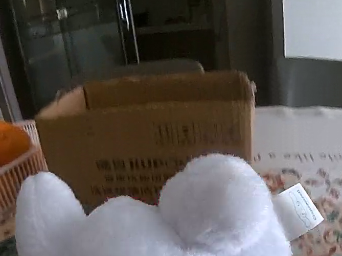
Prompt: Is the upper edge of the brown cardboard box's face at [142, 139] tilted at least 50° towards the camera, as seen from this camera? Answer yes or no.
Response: no

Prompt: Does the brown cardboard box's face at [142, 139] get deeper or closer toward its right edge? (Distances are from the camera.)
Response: closer

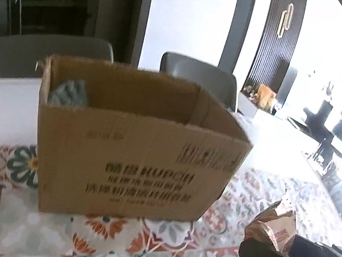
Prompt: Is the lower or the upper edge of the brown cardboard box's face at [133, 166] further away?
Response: lower

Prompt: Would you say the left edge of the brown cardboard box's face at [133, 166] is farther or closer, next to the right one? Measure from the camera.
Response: closer

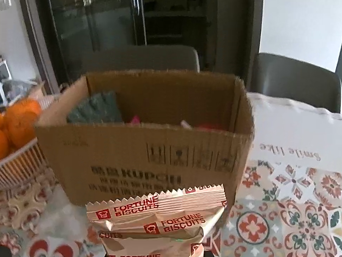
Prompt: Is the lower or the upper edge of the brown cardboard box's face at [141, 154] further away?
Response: lower

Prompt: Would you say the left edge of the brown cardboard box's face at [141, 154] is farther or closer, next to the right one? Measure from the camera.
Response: farther

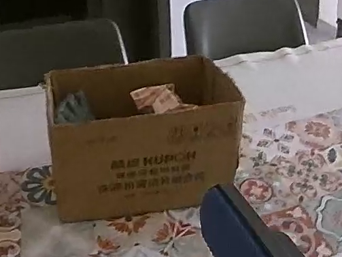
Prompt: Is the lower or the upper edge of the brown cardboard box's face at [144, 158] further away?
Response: lower

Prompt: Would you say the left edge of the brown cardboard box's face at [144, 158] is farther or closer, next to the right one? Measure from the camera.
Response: closer

